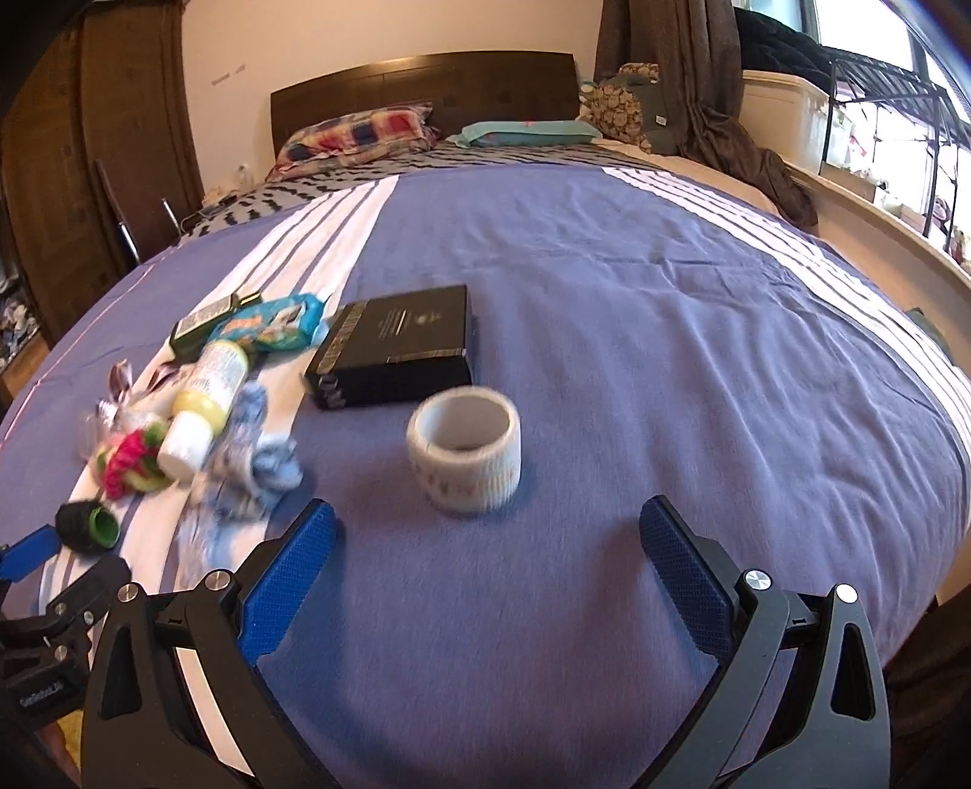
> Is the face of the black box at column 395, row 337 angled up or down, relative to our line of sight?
Up.
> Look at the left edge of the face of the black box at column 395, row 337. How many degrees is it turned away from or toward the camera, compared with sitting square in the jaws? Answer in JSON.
{"direction": "away", "degrees": 6}
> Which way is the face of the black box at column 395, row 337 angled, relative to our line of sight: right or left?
Left.
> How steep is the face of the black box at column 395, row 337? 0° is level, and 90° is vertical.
3 deg.
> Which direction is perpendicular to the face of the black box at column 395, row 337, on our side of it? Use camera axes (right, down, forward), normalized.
x=-0.10, y=-0.76, z=-0.64
